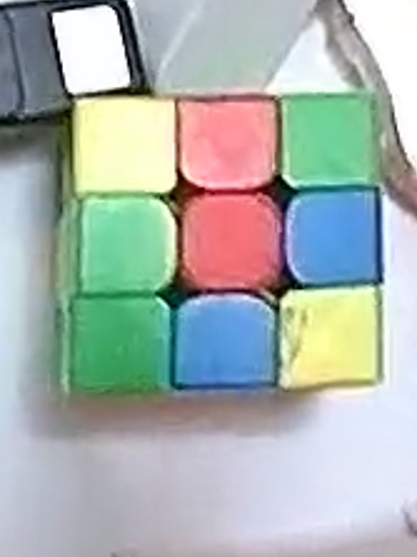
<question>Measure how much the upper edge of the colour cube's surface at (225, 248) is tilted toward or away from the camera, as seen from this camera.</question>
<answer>Away by 3°.</answer>
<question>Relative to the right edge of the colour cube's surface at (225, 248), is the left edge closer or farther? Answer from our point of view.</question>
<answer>Closer.</answer>
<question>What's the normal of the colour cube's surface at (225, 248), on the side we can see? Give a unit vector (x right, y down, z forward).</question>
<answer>[0.15, -0.03, -0.99]</answer>
